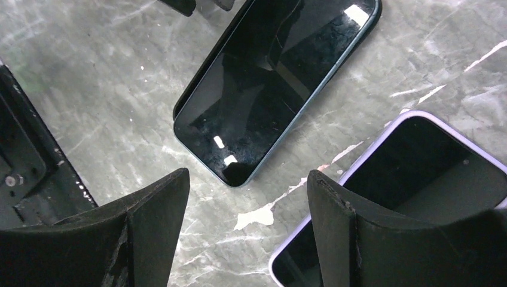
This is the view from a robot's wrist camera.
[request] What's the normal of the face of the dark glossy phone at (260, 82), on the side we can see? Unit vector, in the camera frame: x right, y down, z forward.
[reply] (-0.31, 0.03, -0.95)
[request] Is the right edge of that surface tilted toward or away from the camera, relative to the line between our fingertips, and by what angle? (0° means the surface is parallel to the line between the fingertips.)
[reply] Toward by 17°
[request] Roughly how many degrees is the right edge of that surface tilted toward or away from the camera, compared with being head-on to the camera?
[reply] Toward by 17°
